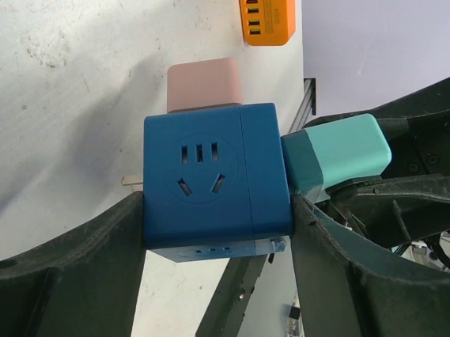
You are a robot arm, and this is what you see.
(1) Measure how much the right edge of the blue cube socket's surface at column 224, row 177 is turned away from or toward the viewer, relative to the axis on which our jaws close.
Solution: 3° toward
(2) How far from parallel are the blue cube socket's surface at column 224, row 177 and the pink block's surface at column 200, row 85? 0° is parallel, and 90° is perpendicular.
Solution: 8°
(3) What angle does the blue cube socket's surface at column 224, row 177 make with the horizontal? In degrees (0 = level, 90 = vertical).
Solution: 76°
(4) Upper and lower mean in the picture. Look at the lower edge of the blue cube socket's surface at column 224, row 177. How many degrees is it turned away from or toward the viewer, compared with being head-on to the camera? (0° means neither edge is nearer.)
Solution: 19° toward
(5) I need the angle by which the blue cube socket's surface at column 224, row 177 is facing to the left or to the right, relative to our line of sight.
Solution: 5° left
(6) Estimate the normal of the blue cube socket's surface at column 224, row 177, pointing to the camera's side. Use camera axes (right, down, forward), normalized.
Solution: (-0.08, -0.35, -0.93)
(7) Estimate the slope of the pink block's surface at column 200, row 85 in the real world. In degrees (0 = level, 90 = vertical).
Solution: 77°
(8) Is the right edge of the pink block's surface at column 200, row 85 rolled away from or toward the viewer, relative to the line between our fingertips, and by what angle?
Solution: 2° toward
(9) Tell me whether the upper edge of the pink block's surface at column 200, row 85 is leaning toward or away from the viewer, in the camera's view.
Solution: Away
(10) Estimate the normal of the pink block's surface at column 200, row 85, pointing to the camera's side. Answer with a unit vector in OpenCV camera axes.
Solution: (-0.05, -0.48, -0.88)
